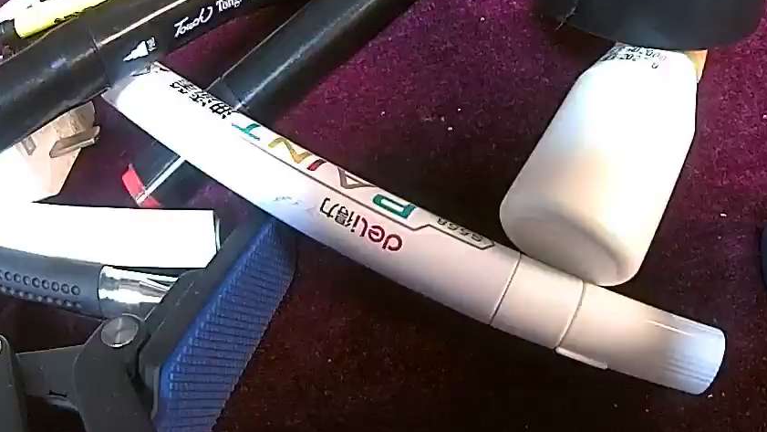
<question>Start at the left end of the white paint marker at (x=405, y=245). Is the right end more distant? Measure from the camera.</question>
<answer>No</answer>
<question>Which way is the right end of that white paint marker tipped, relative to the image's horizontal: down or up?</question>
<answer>Down</answer>
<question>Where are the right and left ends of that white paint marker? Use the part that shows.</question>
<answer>(x=719, y=366) and (x=117, y=71)</answer>
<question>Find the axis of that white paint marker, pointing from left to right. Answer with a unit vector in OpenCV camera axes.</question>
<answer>x=0.87, y=0.43, z=-0.23</answer>
